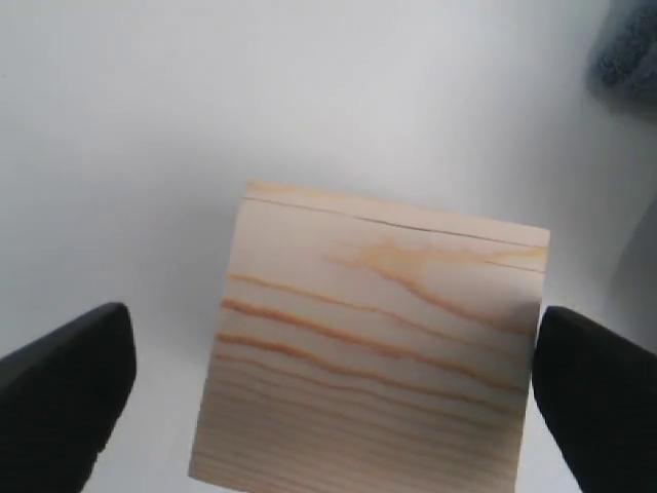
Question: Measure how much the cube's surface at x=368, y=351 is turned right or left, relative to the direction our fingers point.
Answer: 9 deg left

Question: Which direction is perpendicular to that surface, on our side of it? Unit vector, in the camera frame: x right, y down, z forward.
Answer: [-0.13, -0.03, -0.99]

